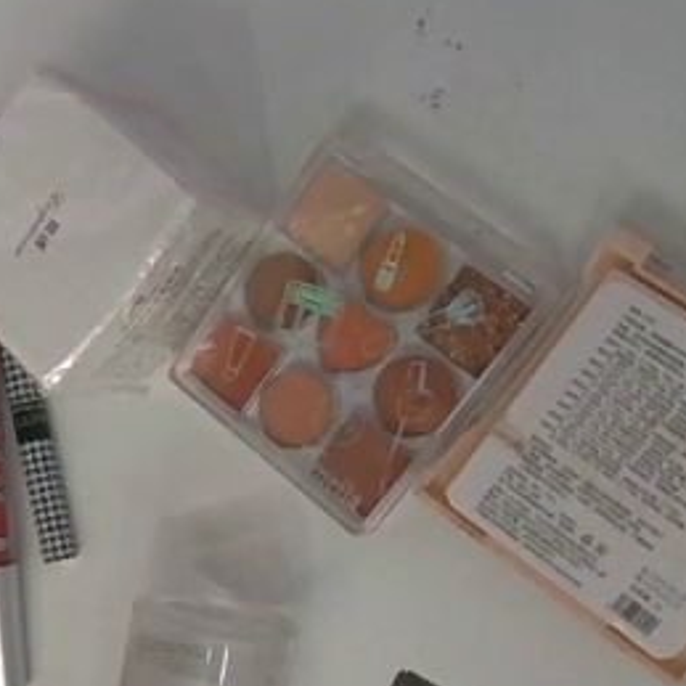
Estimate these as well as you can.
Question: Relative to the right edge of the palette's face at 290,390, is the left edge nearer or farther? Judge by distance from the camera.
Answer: Farther.

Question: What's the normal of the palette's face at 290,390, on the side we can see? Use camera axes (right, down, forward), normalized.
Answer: x=-0.34, y=-0.04, z=-0.94

